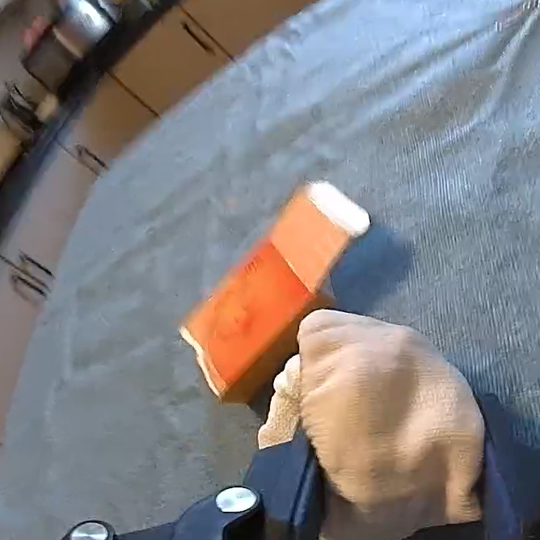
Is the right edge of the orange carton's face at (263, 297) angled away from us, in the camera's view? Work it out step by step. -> Normal (right, down, forward): (-0.66, -0.47, -0.58)
Result: no
